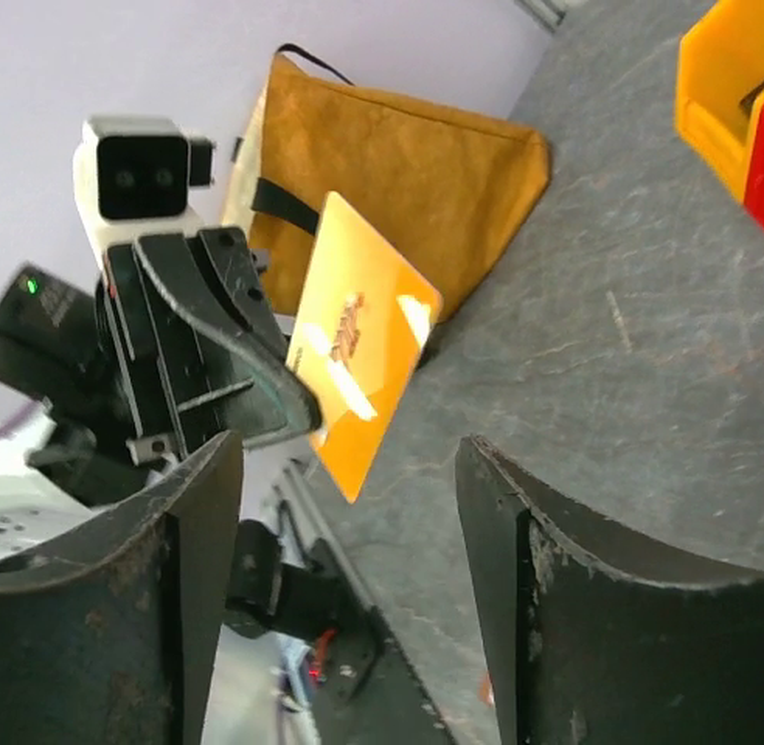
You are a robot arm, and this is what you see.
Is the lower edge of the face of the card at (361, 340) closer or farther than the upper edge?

farther

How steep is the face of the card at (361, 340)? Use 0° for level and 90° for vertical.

34 degrees

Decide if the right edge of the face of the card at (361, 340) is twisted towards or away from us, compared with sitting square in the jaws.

towards

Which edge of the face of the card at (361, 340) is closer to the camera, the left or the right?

right

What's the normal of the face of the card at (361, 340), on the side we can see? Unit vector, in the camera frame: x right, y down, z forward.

[-0.77, 0.12, -0.63]

